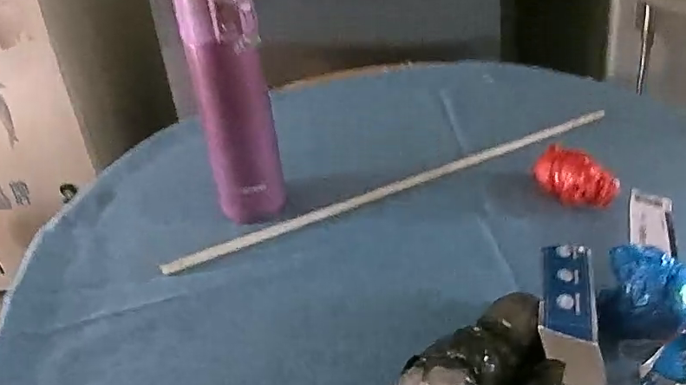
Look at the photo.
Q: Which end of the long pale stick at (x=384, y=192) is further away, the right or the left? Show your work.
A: Ends: left (x=161, y=271); right (x=604, y=112)
Axis, right to left (right, down, forward): x=-0.87, y=0.30, z=-0.38
Result: right
